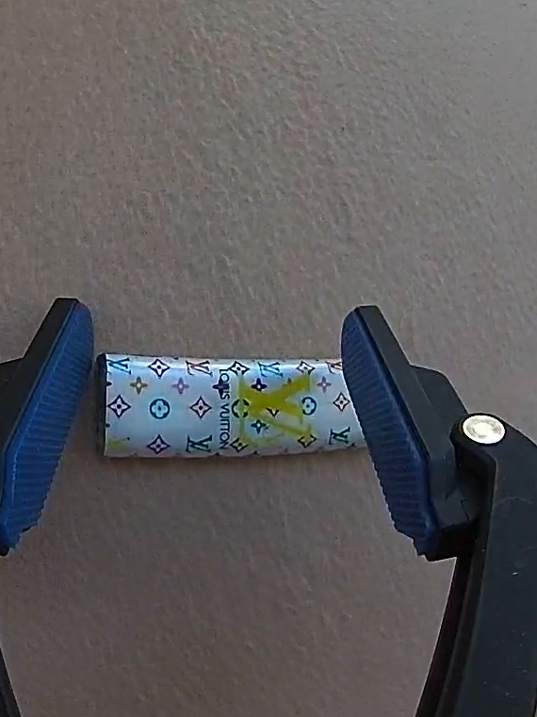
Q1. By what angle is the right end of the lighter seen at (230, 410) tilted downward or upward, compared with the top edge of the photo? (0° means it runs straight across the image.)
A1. 0 deg.

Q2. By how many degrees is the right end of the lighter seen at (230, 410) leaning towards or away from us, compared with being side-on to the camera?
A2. 22 deg away from us.

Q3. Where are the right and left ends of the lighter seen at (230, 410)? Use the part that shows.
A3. (364, 406) and (97, 405)

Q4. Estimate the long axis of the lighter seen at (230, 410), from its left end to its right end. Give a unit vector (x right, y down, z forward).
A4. x=0.91, y=0.03, z=0.42

